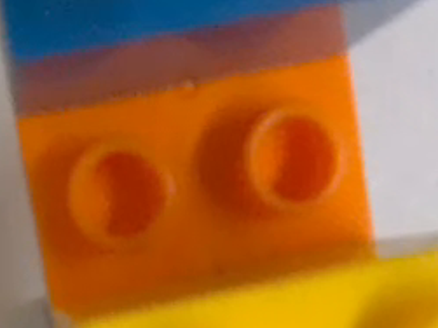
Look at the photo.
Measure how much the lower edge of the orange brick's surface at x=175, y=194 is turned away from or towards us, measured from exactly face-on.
Towards us by 7 degrees.

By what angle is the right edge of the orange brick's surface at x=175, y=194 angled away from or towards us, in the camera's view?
Towards us by 2 degrees.

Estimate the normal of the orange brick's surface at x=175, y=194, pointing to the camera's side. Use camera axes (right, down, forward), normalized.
[0.00, -0.15, -0.99]

